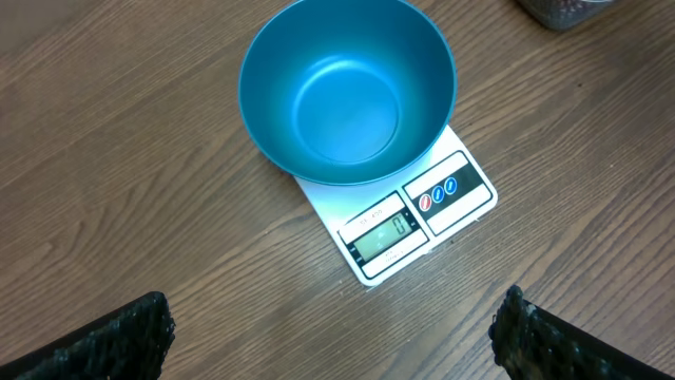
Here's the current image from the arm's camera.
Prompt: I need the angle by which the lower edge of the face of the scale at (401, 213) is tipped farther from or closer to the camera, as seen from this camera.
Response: 5 degrees closer

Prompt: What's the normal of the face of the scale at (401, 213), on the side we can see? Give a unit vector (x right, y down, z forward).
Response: (-0.03, -0.16, -0.99)

